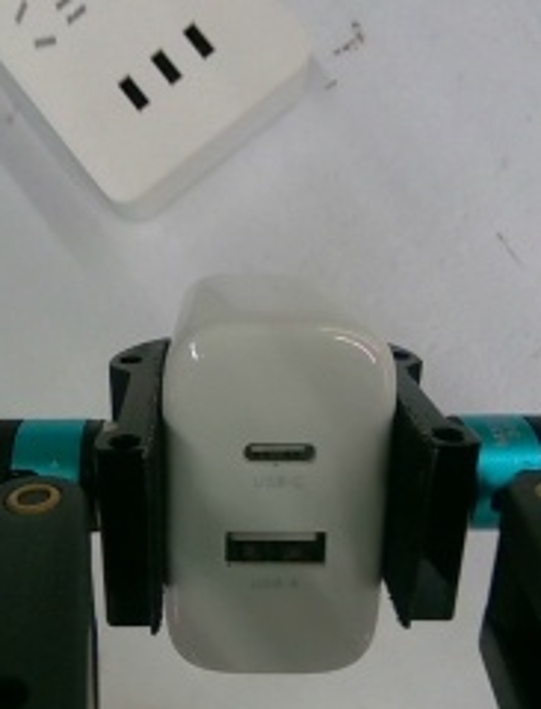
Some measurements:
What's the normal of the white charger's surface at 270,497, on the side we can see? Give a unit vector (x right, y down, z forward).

x=0.09, y=0.24, z=-0.97

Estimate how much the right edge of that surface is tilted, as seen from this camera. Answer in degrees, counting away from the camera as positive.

5

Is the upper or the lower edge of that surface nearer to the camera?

The upper edge.

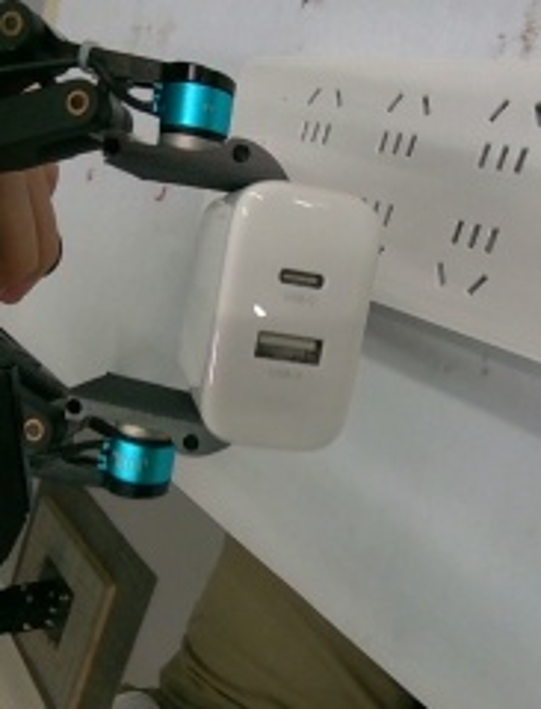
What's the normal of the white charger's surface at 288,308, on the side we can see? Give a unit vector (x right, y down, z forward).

x=0.12, y=0.20, z=-0.97

